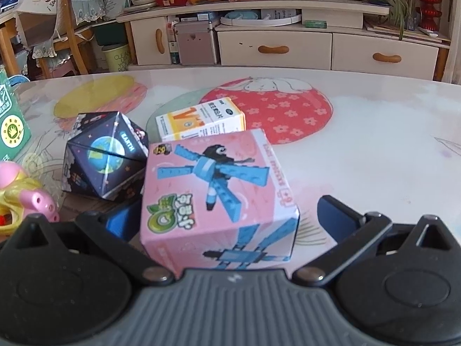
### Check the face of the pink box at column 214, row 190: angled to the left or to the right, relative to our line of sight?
Left.

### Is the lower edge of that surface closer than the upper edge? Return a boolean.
True

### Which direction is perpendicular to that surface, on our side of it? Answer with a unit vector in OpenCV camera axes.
(-0.09, -0.70, -0.71)

